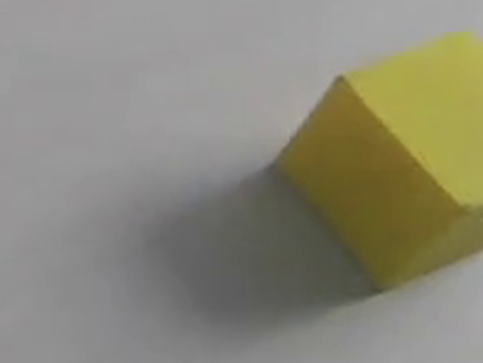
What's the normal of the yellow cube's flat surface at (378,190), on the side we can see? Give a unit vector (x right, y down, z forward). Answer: x=-0.75, y=0.32, z=-0.57
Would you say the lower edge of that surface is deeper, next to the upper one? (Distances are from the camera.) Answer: yep
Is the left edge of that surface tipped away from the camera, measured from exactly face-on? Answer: yep
